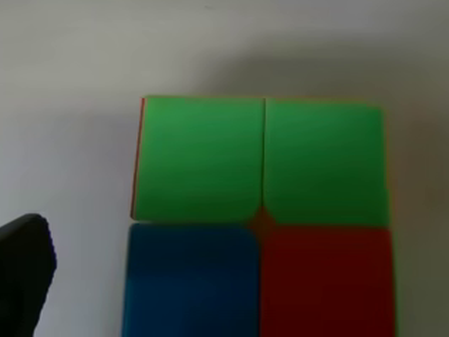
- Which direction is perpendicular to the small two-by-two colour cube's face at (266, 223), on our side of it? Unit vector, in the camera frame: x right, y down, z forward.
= x=-0.06, y=-0.10, z=-0.99
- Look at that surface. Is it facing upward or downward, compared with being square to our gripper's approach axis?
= up
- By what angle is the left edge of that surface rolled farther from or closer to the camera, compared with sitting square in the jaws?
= 2 degrees closer
